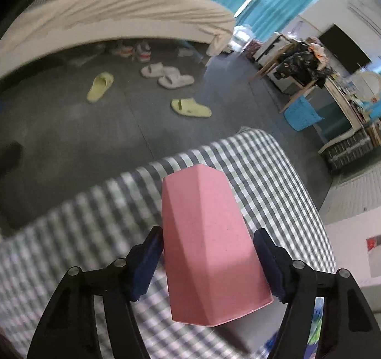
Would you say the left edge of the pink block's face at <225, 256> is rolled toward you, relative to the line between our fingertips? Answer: yes
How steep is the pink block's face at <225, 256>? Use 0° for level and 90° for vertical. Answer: 22°
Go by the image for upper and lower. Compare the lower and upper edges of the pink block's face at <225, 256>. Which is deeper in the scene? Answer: the upper edge
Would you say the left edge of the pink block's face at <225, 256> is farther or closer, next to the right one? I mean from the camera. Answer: closer
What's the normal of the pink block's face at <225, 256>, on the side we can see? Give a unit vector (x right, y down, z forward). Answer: [0.22, -0.68, -0.70]
